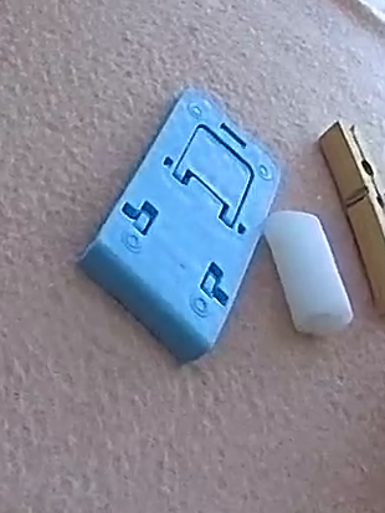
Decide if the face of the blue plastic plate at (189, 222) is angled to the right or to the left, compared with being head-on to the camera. Right.
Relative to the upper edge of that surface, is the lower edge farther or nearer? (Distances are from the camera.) Nearer.
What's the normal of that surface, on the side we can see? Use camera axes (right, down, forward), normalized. [0.54, -0.47, -0.70]
